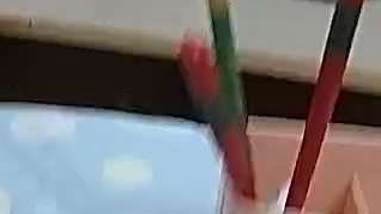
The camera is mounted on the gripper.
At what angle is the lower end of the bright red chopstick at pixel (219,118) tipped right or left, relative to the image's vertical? right by 22 degrees
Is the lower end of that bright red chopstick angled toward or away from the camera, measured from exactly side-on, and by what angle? away from the camera by 49 degrees
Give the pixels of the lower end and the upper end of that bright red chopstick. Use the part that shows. (253,200) and (185,36)
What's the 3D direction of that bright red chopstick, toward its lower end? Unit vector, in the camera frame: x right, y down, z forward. [0.28, 0.63, 0.72]
